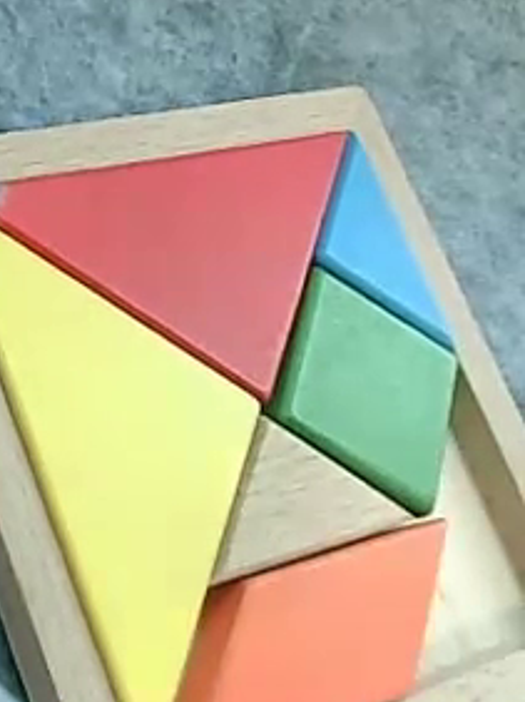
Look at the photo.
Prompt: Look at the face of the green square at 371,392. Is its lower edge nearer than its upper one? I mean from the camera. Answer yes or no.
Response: Yes

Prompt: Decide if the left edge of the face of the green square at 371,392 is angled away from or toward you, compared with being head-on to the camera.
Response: Toward

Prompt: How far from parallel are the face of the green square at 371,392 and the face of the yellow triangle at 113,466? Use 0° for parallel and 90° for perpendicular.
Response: 2 degrees

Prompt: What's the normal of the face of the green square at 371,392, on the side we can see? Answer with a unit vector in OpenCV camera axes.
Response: (0.66, -0.31, -0.69)

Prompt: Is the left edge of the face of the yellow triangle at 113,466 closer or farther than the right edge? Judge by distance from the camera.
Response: Closer

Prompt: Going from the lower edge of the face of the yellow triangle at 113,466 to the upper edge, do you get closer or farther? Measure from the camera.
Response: Farther

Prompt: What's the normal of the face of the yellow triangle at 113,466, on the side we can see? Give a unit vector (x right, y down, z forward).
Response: (0.63, -0.30, -0.72)

